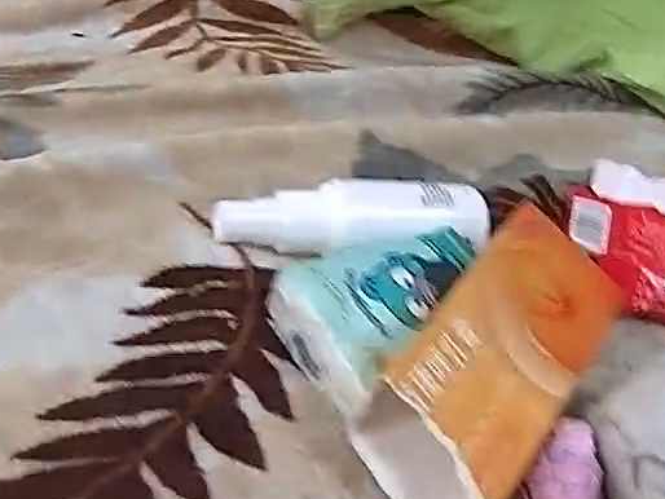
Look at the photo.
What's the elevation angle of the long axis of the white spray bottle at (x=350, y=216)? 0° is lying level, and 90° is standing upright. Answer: 12°.
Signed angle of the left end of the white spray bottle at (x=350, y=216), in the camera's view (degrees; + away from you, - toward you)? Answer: -15
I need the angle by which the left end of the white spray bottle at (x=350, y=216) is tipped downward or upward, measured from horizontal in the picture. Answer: Down by 7°.
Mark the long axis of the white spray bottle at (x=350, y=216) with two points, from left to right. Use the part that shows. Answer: (x=212, y=234) and (x=489, y=202)
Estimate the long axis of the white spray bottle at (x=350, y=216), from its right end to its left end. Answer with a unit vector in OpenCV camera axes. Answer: (-0.96, 0.13, -0.23)
